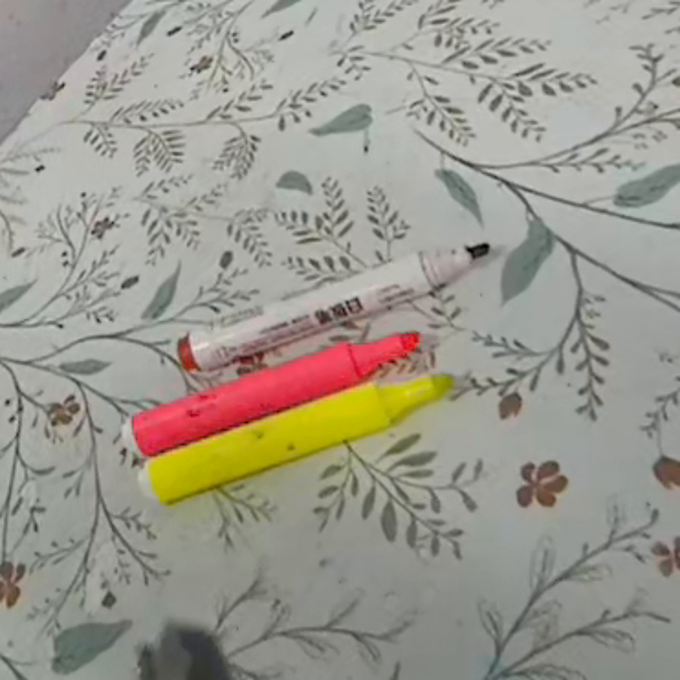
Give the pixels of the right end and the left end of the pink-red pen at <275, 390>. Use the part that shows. <421, 339> and <132, 440>
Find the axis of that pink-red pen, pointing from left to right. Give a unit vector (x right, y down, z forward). (0.93, -0.33, -0.14)
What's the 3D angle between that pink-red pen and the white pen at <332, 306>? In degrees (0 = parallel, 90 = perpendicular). 2 degrees
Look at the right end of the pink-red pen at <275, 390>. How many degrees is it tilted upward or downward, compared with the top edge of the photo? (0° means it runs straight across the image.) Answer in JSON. {"direction": "up", "degrees": 19}
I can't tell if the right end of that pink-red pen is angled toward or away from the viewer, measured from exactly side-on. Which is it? toward
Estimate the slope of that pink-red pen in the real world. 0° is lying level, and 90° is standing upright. 2 degrees
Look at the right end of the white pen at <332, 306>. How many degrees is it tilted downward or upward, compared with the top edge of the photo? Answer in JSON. {"direction": "up", "degrees": 20}
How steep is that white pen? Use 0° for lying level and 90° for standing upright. 1 degree
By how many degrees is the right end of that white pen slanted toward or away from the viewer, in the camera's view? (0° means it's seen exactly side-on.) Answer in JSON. {"direction": "toward", "degrees": 9}
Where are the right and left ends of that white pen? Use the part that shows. <489, 248> and <180, 362>
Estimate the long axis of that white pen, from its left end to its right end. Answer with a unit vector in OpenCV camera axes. (0.93, -0.34, -0.16)
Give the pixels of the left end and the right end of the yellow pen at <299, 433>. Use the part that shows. <147, 485> and <453, 379>
